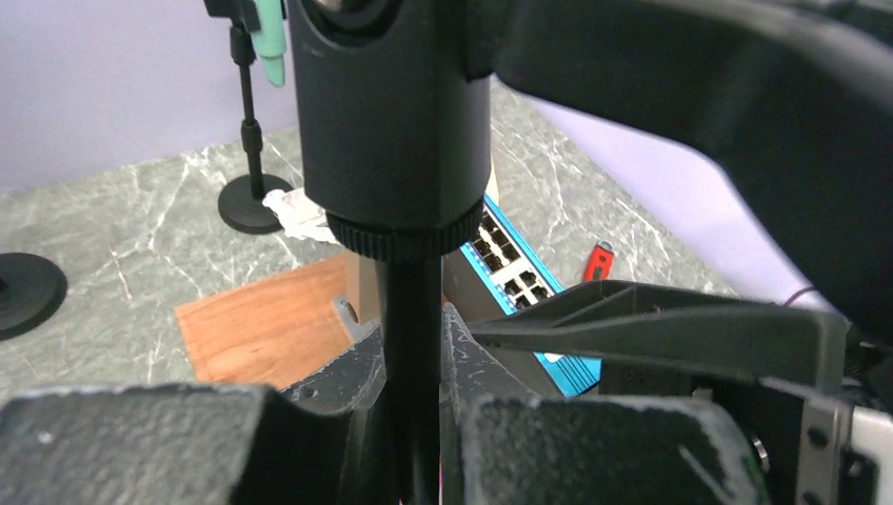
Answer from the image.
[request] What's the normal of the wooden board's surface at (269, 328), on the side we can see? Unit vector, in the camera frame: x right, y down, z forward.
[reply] [0.23, -0.60, -0.76]
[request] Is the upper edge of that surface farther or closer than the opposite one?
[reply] farther
